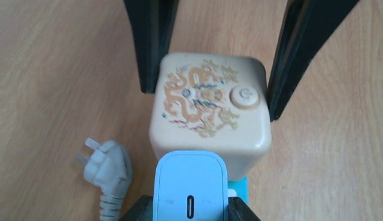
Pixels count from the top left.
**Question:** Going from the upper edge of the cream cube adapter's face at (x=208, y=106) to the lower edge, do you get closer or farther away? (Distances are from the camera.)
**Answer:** closer

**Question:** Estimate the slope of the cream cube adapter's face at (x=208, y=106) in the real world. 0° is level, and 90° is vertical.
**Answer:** 1°

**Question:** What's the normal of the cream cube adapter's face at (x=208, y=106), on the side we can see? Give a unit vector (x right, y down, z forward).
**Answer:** x=0.02, y=-0.46, z=-0.89

